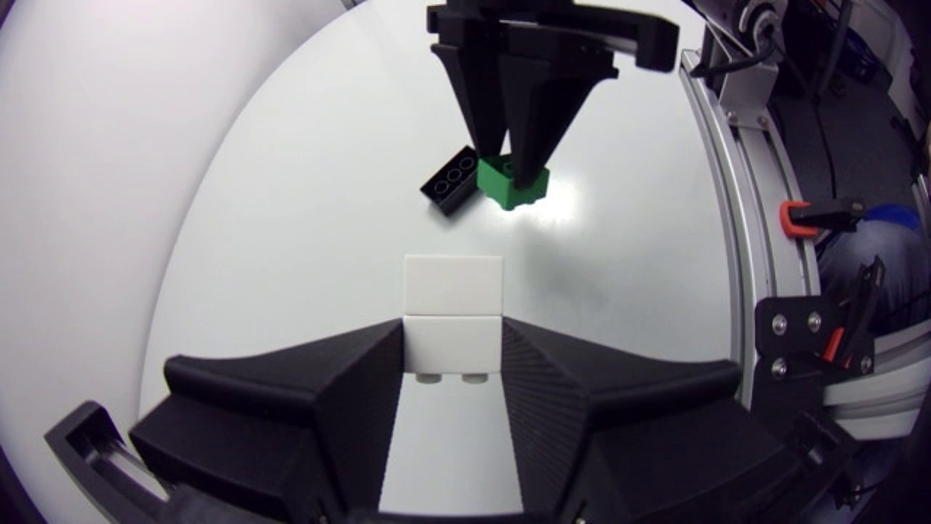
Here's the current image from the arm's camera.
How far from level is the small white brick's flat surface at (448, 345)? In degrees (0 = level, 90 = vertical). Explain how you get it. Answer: Normal (right, down, forward): (0.01, -0.04, -1.00)
Up: (-0.30, -0.35, -0.89)
Result: 26°
